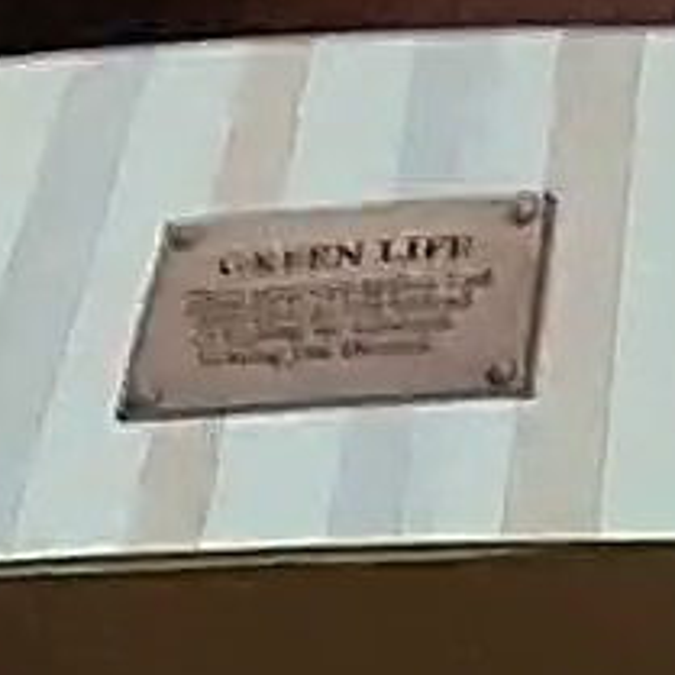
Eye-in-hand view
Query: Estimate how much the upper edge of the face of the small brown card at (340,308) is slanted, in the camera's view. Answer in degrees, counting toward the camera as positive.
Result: -44
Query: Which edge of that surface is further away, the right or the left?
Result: the left edge
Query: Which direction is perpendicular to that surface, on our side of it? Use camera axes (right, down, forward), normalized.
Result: [-0.23, -0.66, -0.71]
